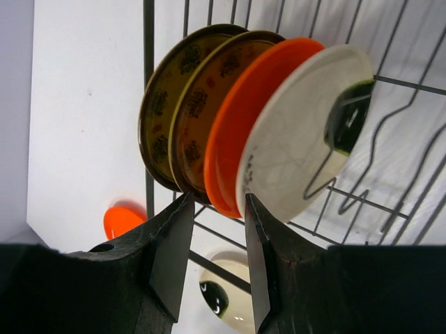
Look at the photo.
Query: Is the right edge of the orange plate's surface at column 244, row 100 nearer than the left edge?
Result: No
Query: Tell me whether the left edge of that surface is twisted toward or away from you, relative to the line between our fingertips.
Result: Toward me
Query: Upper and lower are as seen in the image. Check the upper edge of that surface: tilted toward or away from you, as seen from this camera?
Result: Toward me
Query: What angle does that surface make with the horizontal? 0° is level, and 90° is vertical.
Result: 68°
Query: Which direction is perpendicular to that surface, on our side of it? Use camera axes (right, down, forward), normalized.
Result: [0.60, 0.40, -0.70]
